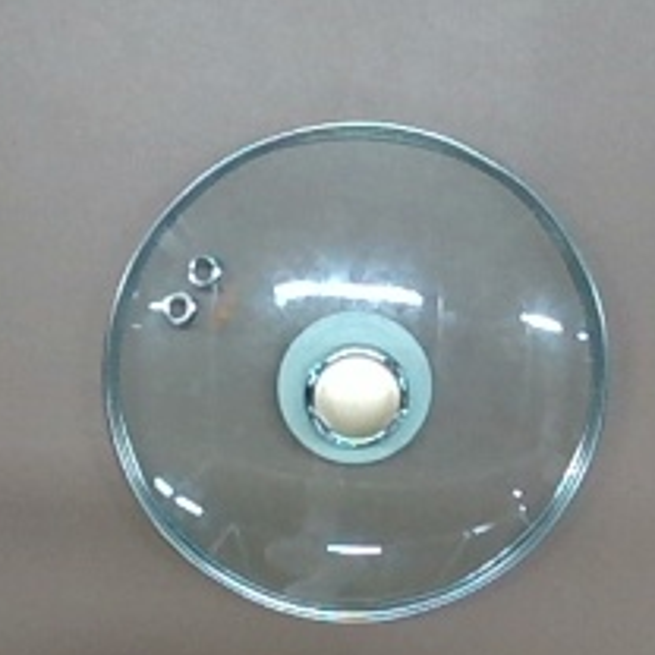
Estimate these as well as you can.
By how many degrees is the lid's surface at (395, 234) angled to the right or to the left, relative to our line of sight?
5 degrees right.
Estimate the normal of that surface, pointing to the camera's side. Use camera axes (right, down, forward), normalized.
[0.04, 0.09, -1.00]
